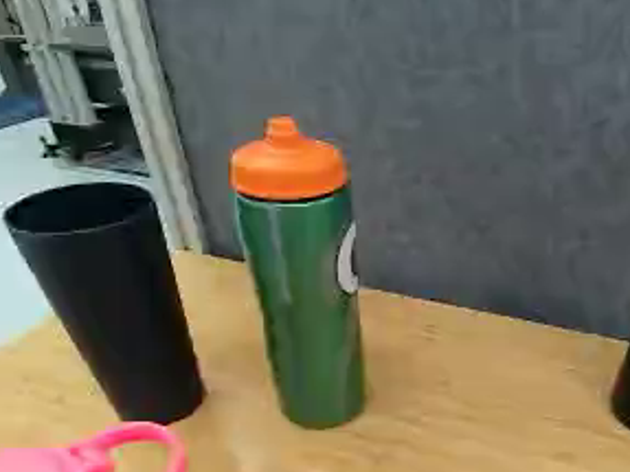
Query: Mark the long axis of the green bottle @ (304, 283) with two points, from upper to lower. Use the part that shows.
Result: (281, 117) and (323, 427)
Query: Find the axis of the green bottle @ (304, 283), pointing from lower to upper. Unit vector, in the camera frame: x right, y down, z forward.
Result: [-0.07, -0.94, -0.34]
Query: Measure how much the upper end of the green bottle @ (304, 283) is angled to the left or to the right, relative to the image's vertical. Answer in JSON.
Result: {"direction": "left", "degrees": 8}
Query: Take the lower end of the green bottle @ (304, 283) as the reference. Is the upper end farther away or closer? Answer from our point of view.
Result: closer
